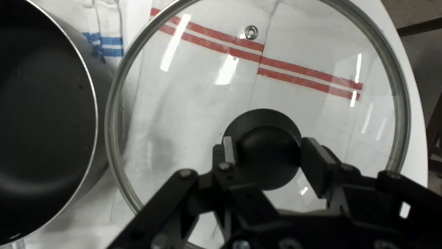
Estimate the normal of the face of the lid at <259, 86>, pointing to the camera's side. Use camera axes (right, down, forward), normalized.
(0.05, 0.09, -0.99)
